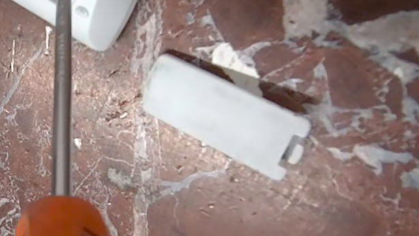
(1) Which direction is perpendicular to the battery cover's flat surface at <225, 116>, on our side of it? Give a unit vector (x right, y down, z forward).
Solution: [-0.30, 0.24, -0.92]
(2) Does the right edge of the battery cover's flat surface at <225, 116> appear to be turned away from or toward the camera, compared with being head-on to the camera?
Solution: toward the camera
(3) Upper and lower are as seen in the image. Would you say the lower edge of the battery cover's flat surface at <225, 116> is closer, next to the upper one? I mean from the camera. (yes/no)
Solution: no
